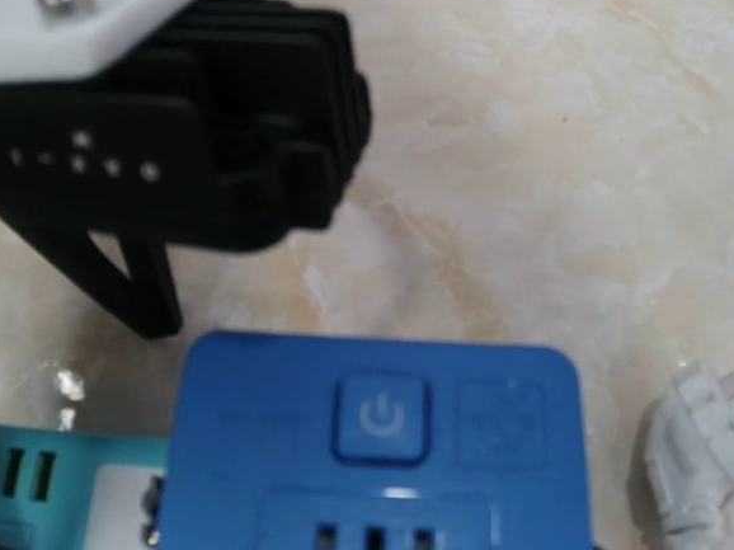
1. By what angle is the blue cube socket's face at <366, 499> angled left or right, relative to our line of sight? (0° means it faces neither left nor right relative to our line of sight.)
1 degree left
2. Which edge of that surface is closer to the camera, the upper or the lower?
lower
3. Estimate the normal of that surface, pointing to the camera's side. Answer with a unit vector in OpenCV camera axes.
x=-0.02, y=-0.54, z=-0.84
